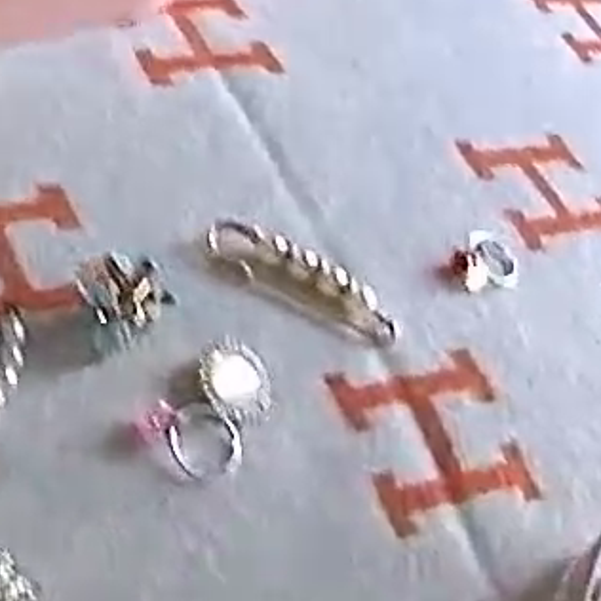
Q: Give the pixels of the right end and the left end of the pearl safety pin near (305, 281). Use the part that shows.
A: (401, 331) and (207, 232)
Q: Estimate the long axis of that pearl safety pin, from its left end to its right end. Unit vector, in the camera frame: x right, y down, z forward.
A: [0.89, 0.45, 0.00]
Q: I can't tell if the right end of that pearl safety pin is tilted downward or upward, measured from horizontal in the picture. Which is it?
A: down
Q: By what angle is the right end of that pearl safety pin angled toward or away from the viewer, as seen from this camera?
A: 0°
